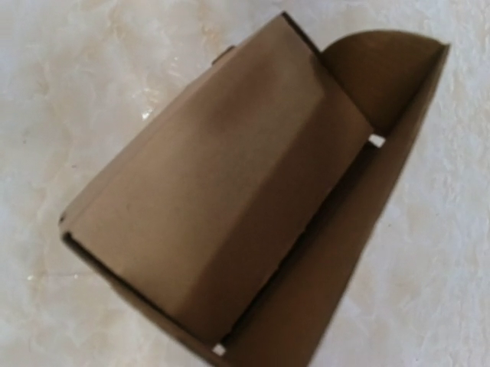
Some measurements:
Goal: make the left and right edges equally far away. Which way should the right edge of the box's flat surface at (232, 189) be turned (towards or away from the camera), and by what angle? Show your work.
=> Normal (right, down, forward): (0.44, -0.06, -0.90)
Result: turn it towards the camera by 24 degrees
